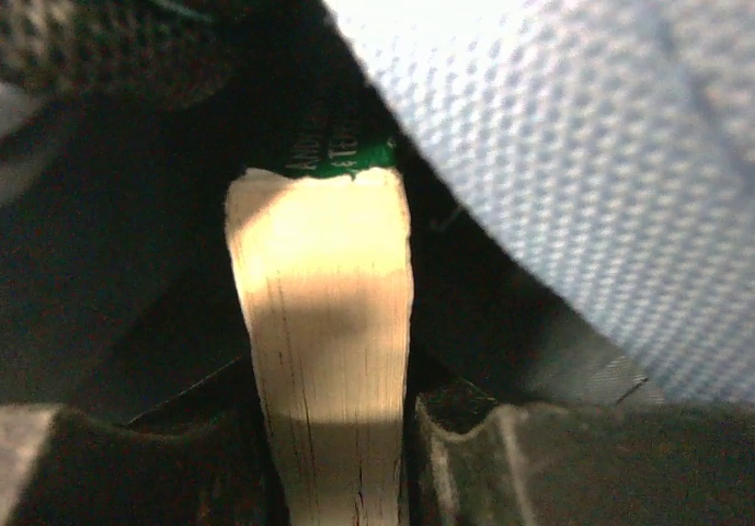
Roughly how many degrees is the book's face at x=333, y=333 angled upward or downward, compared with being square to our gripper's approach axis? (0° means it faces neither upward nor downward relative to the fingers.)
23° upward.
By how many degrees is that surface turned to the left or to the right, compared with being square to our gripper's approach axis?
2° to the right.
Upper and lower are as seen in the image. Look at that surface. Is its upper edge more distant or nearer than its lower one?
Nearer.
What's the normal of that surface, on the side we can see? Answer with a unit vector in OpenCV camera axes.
x=0.06, y=0.44, z=-0.89
